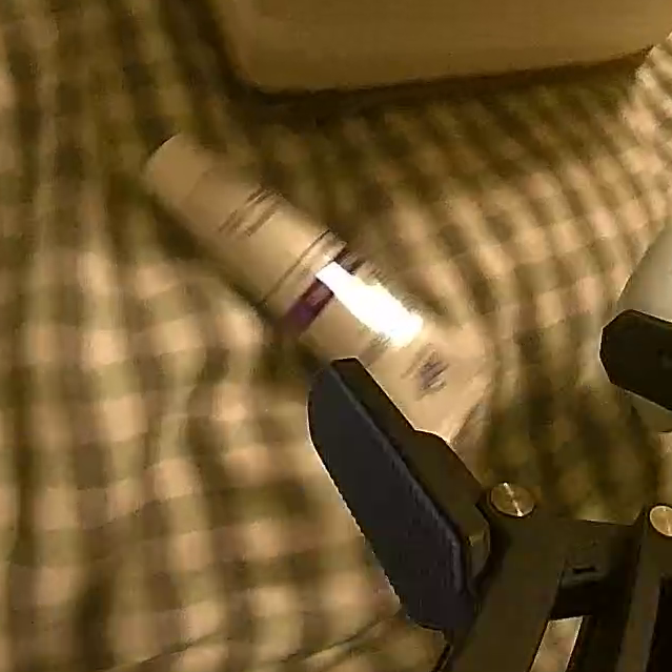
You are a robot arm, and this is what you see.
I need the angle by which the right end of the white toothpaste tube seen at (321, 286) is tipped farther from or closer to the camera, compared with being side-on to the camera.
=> farther by 1 deg
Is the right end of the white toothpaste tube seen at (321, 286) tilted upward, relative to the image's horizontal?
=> no
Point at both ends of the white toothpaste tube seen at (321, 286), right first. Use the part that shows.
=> (484, 417) and (151, 157)
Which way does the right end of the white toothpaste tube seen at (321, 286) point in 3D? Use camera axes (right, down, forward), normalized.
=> [0.79, 0.61, 0.07]
